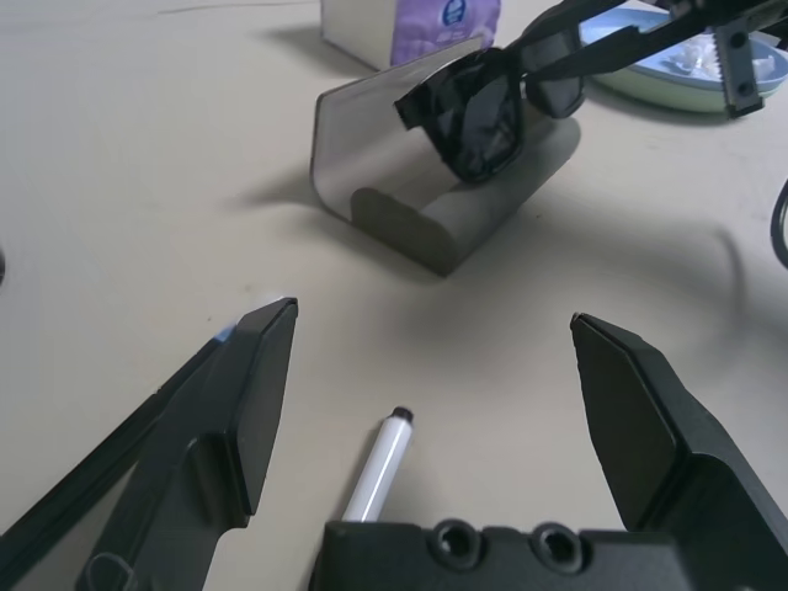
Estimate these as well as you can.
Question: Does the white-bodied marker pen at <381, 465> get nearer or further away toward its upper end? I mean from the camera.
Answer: further away

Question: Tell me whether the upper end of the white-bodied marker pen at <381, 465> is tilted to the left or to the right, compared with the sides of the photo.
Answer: to the right

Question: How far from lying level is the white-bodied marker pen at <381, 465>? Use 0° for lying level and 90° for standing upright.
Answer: 2°

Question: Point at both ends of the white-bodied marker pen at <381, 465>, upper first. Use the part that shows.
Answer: <405, 408> and <356, 526>

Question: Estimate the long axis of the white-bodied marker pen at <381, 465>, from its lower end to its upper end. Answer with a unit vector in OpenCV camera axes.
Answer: (0.35, -0.67, 0.66)

